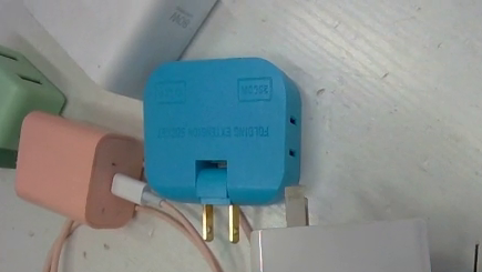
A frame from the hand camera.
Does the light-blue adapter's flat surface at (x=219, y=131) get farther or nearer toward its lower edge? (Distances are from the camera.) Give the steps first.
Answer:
Normal (right, down, forward): x=-0.46, y=-0.13, z=-0.88
Result: nearer
